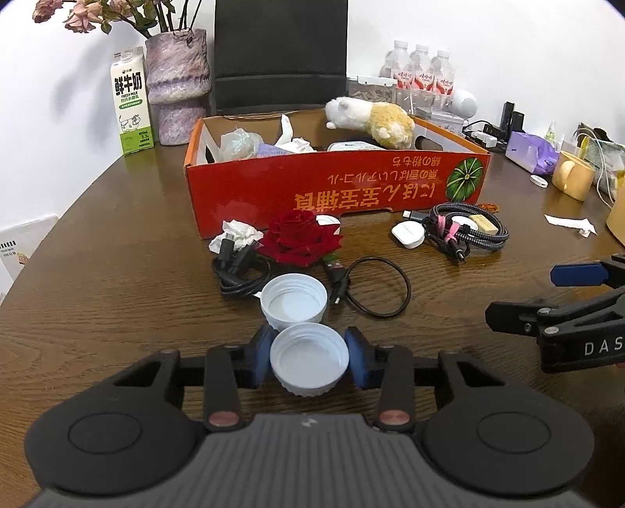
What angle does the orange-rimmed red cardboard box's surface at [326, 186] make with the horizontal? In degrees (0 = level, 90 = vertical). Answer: 87 degrees
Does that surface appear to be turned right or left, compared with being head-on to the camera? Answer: right
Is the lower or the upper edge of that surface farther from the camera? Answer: lower
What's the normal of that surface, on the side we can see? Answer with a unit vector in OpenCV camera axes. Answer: (0.29, 0.62, -0.73)
